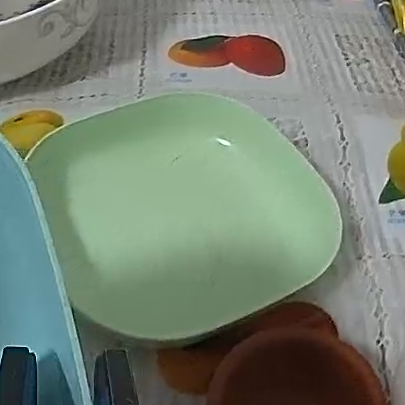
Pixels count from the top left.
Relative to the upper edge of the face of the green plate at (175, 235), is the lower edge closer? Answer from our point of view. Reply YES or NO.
YES
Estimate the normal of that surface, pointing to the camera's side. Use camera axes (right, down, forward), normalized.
[0.06, -0.67, -0.74]
